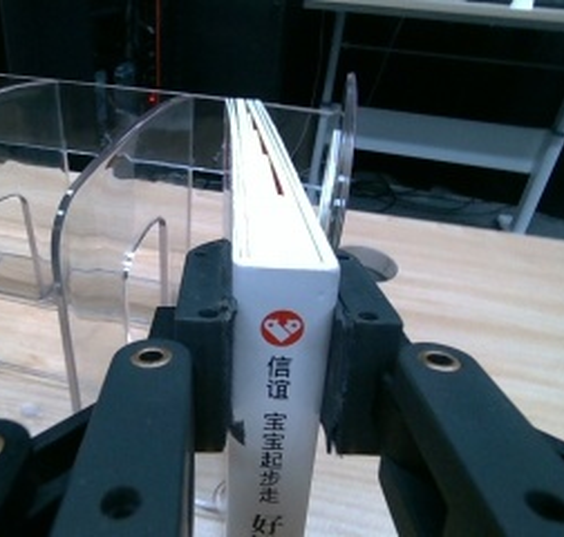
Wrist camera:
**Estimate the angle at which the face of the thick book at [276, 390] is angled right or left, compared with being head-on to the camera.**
8 deg right

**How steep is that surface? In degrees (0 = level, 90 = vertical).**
78 deg

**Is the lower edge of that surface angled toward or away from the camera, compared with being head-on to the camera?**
away from the camera

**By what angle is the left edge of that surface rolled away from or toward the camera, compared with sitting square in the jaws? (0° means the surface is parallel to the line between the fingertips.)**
1 deg toward the camera

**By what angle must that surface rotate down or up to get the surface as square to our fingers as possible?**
turn it 4 deg up

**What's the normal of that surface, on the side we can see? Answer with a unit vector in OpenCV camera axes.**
[0.13, 0.37, -0.92]

